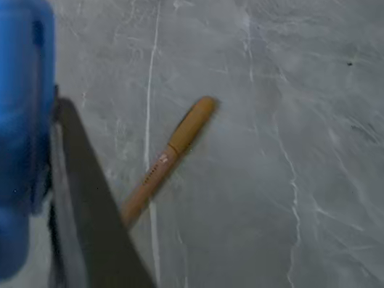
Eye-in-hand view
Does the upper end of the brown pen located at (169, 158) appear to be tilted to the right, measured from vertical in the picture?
yes

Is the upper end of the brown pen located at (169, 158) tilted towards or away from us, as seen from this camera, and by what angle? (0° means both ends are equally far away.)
away by 18 deg

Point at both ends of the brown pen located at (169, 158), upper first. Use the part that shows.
(212, 96) and (124, 223)

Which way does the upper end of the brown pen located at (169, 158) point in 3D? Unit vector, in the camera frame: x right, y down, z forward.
[0.59, -0.73, 0.35]

